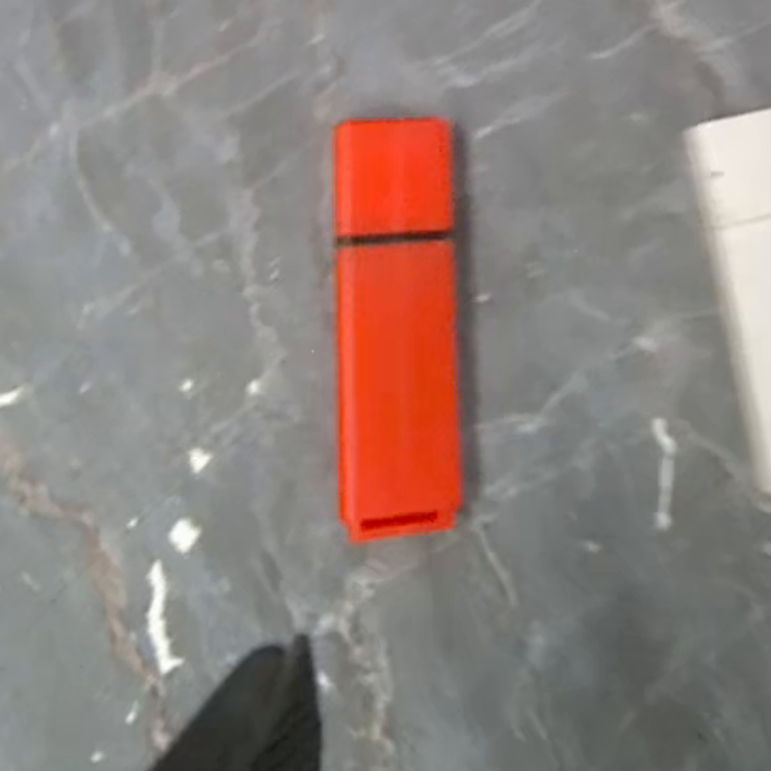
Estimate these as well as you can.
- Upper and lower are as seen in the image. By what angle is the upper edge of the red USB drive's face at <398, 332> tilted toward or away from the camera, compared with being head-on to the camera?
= 2 degrees toward
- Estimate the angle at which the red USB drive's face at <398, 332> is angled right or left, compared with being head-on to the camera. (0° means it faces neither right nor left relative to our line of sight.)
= 7 degrees right
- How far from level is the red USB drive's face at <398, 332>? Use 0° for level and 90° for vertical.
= 2 degrees
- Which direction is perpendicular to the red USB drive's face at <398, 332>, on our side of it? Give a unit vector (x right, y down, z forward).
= x=0.11, y=0.08, z=-0.99
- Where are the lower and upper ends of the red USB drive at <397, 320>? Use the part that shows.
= <404, 535> and <390, 119>
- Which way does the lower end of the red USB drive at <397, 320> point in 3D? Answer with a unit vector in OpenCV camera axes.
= x=0.06, y=0.99, z=0.09
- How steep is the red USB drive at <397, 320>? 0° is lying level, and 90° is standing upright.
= 0 degrees
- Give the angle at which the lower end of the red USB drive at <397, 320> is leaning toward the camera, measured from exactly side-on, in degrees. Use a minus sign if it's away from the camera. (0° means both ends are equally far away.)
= -2
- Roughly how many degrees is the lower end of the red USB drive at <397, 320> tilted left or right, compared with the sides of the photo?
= 2 degrees right
